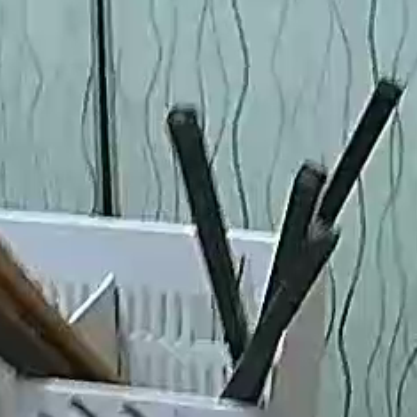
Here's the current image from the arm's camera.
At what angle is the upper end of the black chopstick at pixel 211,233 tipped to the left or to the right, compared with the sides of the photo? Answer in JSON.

{"direction": "left", "degrees": 14}

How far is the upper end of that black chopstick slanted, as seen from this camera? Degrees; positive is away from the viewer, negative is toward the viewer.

-46

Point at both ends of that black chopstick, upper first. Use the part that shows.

179,106 and 244,360

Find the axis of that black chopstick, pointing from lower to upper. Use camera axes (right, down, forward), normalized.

(-0.18, -0.70, -0.69)

